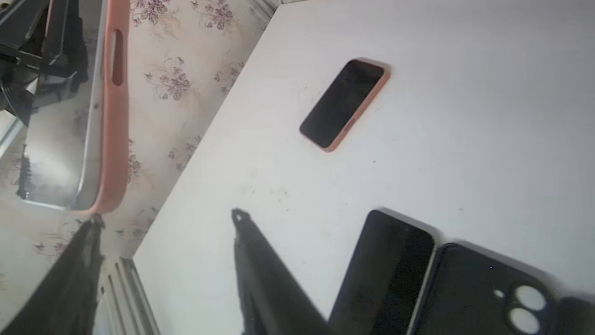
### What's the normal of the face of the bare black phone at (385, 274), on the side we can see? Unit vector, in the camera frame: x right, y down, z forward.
x=-0.56, y=-0.39, z=-0.73

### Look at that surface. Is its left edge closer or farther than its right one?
Farther.

